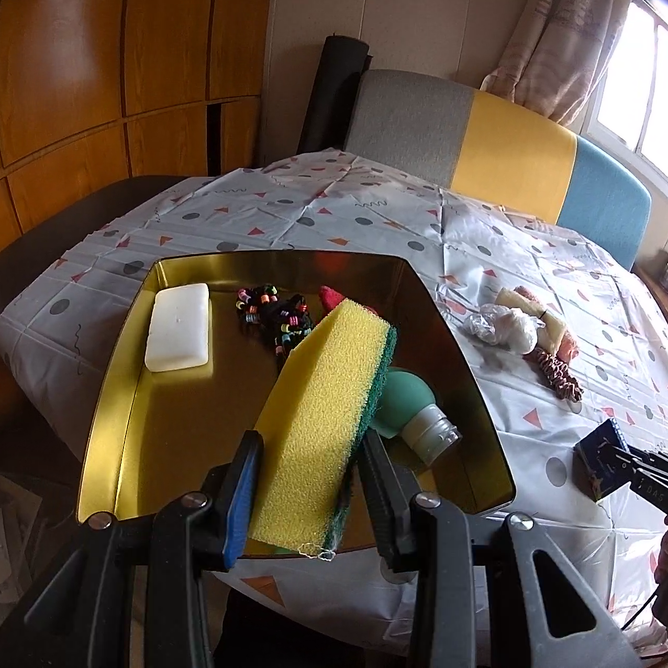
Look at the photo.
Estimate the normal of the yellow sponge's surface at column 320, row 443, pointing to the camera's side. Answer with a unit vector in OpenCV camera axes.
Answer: x=0.40, y=-0.45, z=-0.80
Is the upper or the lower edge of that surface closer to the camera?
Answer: Lower
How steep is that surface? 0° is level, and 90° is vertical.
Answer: 22°
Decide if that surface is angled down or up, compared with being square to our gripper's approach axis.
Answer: Up
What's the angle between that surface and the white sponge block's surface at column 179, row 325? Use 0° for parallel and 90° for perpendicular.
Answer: 20°
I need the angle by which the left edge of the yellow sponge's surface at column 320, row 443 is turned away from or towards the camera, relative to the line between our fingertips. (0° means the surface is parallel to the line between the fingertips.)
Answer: 19° towards
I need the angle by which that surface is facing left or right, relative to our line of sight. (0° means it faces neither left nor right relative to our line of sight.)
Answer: 22° right
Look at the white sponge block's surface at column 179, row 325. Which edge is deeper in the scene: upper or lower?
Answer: Upper
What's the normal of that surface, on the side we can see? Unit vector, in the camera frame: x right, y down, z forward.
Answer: x=0.12, y=-0.65, z=-0.75
